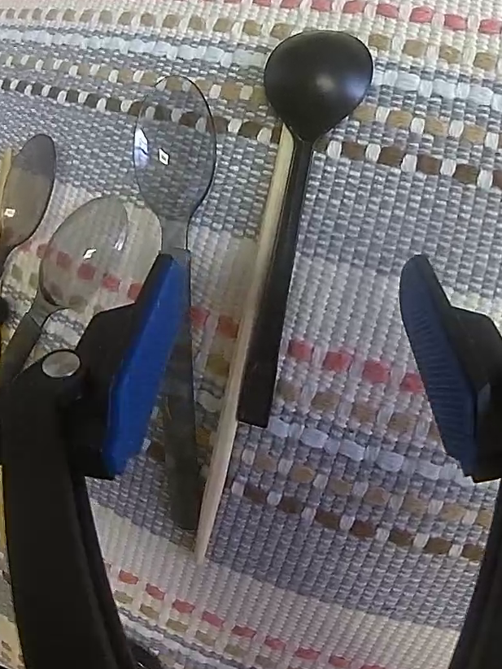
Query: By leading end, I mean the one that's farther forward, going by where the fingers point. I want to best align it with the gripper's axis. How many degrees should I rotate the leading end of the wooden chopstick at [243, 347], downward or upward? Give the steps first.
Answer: Ends: upper [290, 127]; lower [198, 561]
Axis, lower to upper (right, down, forward): x=0.21, y=-0.97, z=-0.13
Fingers: x=0.08, y=-0.59, z=0.80
Result: turn it 60° down
